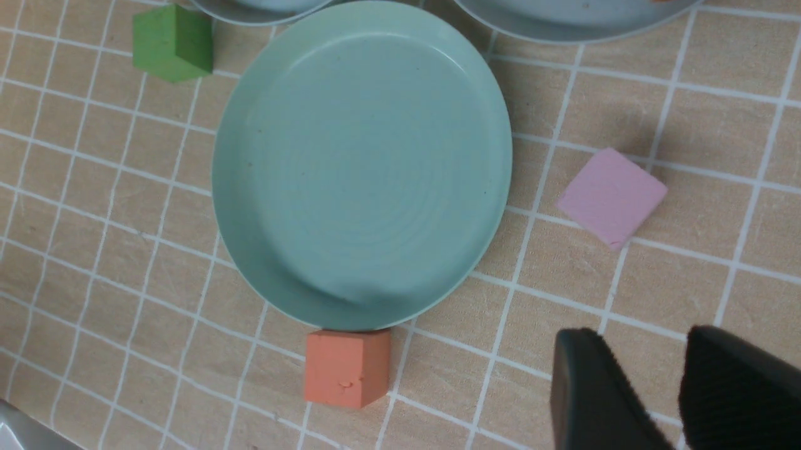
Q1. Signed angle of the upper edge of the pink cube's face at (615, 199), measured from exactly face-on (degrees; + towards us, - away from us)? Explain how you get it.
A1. Normal (right, down, forward): x=-0.38, y=-0.08, z=-0.92
Result: -7

